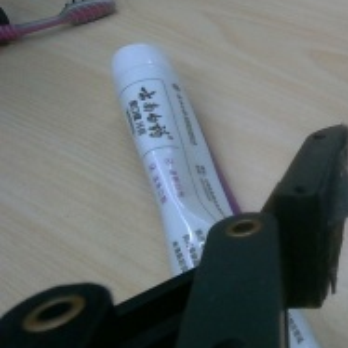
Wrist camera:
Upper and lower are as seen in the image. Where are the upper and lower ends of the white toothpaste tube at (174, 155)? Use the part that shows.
(136, 44) and (210, 261)
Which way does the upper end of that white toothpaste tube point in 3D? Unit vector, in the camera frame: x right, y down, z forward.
[-0.25, -0.78, 0.57]
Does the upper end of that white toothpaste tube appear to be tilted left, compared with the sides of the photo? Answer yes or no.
Yes
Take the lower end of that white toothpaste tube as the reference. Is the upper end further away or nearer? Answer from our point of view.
Further away
